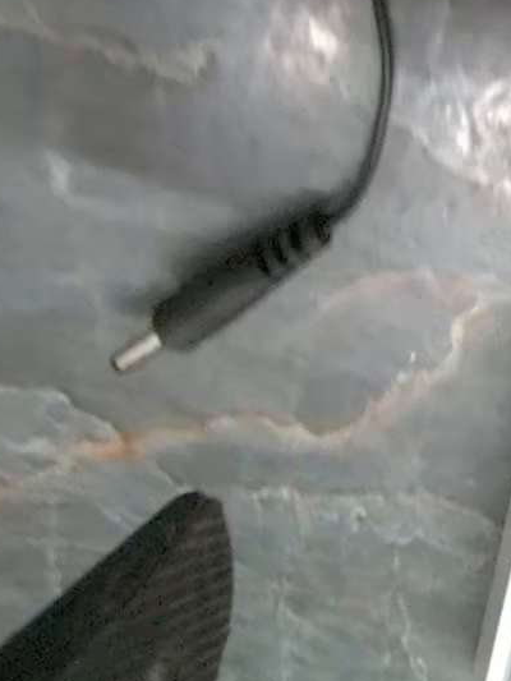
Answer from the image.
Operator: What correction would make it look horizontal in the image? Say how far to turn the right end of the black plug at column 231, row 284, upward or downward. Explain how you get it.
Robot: Ends: right column 334, row 209; left column 114, row 369
Result: turn it downward by 36°
